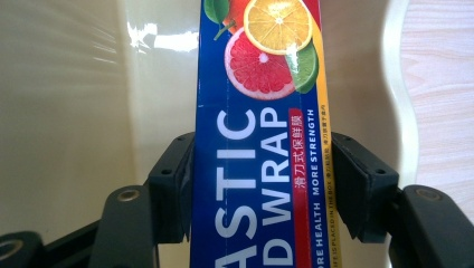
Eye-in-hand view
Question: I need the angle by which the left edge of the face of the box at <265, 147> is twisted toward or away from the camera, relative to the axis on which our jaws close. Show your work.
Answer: Normal (right, down, forward): [-0.01, -0.19, -0.98]
Line between the fingertips: [1.00, 0.00, 0.00]
Result: 0°

